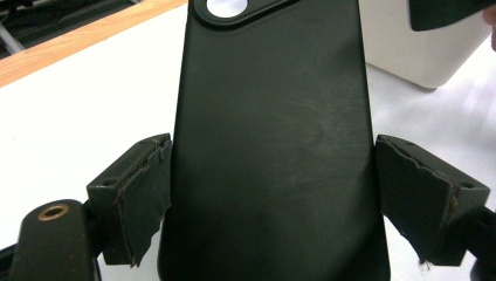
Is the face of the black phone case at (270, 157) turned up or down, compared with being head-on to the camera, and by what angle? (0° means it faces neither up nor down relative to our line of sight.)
10° up.
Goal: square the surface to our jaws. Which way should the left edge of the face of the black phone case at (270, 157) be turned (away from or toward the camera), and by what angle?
Turn it 3° toward the camera.
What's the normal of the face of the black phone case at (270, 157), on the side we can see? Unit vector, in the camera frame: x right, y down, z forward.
(-0.06, -0.25, -0.97)
